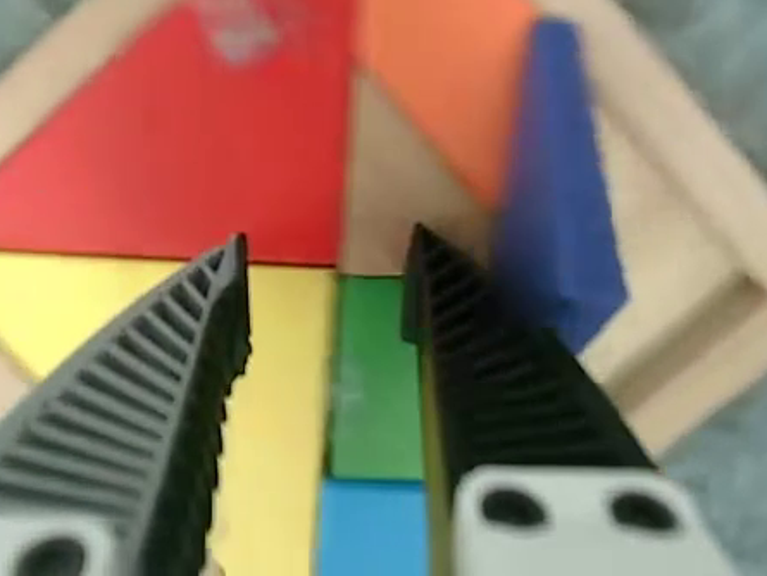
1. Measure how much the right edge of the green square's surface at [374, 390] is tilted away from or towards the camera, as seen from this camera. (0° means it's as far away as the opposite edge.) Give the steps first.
Normal (right, down, forward): (0.05, 0.29, -0.96)
Result: 2 deg away
